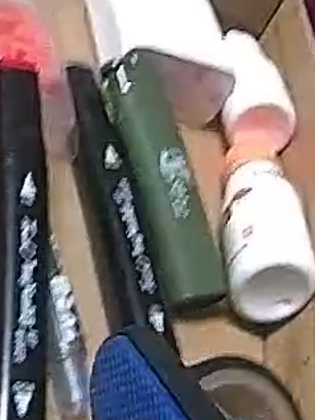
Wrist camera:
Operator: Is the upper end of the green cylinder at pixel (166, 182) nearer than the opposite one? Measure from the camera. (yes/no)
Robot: No
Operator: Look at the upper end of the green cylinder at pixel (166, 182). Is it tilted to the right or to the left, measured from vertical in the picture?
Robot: Left
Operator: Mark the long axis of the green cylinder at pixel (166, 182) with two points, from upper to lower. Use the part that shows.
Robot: (123, 55) and (203, 311)
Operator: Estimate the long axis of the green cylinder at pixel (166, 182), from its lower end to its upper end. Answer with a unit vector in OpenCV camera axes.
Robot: [-0.29, -0.90, 0.33]
